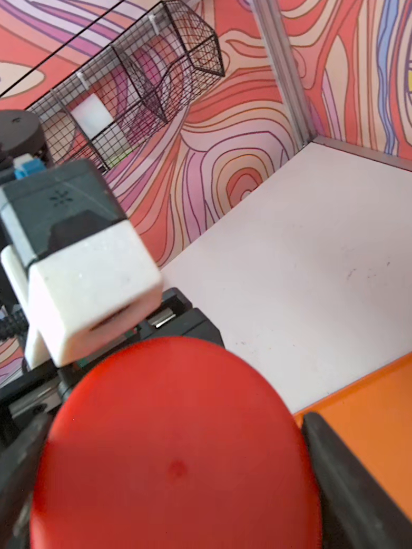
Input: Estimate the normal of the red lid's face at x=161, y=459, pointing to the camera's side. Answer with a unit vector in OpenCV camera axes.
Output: [0.10, -0.49, -0.87]
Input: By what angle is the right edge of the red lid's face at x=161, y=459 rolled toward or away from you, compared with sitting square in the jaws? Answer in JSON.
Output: {"direction": "away", "degrees": 2}
